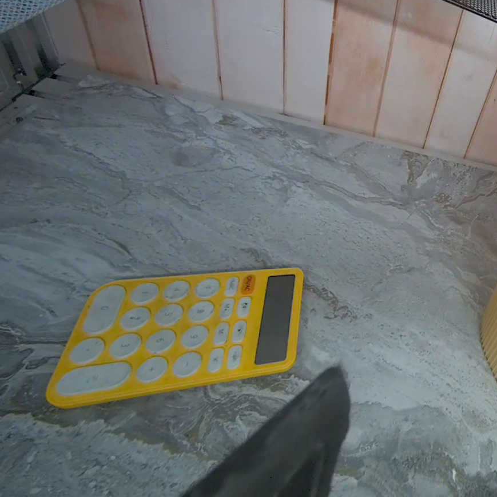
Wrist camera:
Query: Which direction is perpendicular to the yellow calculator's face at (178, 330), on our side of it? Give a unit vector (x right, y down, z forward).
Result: (-0.14, -0.56, -0.82)
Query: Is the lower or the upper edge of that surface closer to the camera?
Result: The lower edge.
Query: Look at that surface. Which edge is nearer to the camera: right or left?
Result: The right edge.
